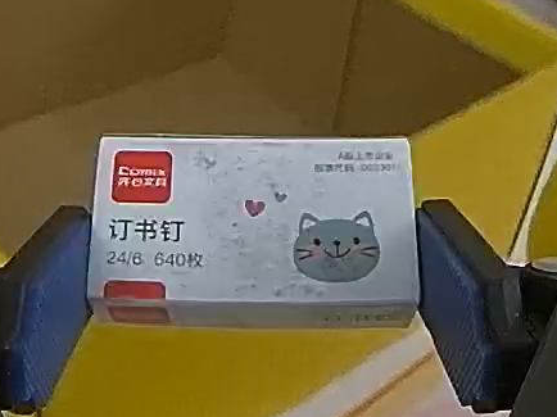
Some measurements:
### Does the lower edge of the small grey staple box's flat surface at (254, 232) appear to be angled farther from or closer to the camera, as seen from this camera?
Closer.

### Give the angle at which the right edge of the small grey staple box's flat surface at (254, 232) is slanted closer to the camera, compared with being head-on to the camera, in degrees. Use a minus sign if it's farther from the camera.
-1

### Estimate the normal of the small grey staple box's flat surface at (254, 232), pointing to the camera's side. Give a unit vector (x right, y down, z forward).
[0.03, -0.53, -0.85]

